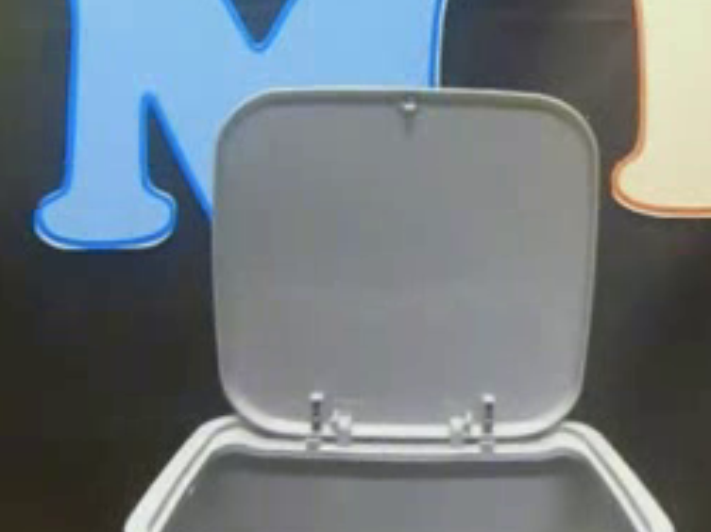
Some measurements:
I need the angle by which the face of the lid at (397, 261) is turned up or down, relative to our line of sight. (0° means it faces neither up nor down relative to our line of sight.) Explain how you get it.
Normal (right, down, forward): x=0.02, y=0.27, z=-0.96
Result: down by 15°
